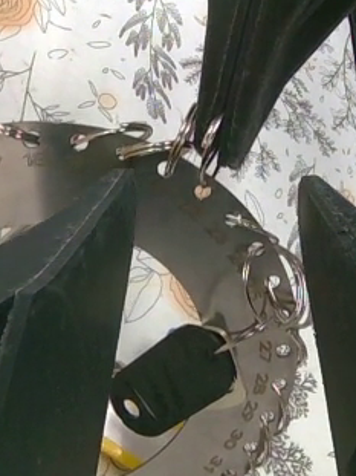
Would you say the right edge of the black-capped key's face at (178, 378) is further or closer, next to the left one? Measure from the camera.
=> closer
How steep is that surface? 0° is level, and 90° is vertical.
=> 47 degrees
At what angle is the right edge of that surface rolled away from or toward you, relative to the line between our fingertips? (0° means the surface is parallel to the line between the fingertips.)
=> toward me by 9 degrees
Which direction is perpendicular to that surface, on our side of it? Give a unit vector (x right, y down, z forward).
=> (-0.23, 0.06, -0.97)
